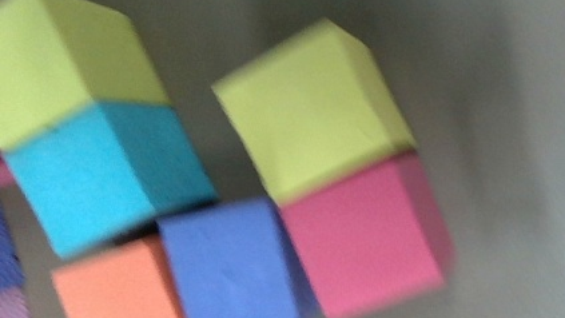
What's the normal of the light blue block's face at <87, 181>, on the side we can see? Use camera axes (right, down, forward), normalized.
[-0.40, 0.05, -0.92]
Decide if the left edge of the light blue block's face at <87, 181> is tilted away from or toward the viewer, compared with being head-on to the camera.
Away.
